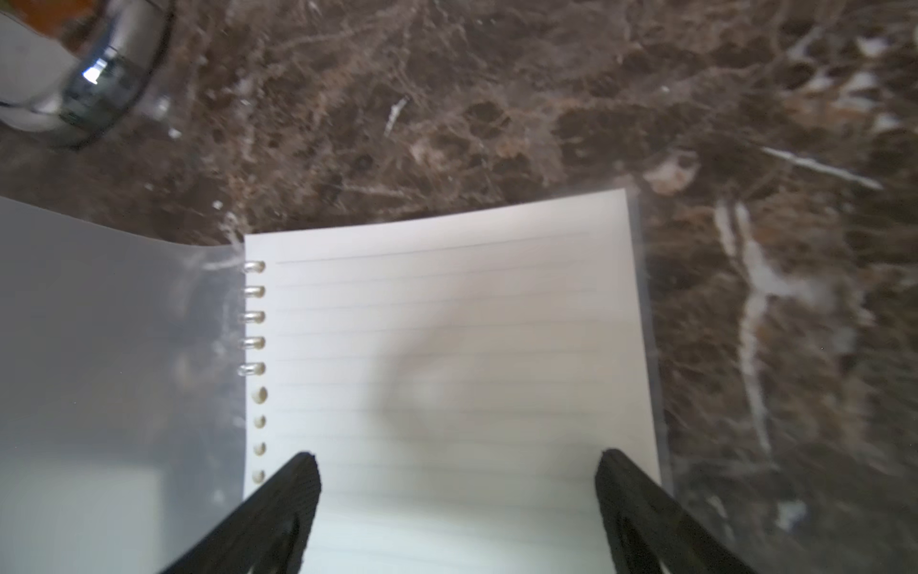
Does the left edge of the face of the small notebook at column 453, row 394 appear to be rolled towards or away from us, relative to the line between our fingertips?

Away from us.

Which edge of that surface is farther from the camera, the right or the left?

The left edge.

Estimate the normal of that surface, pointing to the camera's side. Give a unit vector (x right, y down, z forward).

[-0.25, -0.13, -0.96]

